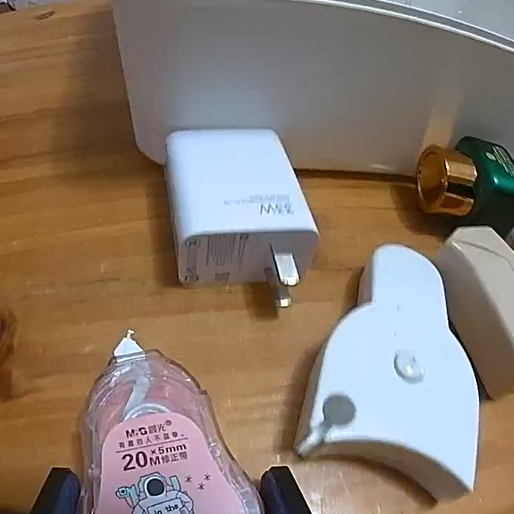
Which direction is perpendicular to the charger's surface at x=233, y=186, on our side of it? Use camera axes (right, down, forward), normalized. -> (0.15, -0.63, -0.76)
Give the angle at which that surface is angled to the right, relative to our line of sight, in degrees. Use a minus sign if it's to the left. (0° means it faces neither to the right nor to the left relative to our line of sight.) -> 9
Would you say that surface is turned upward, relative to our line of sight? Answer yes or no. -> Yes.
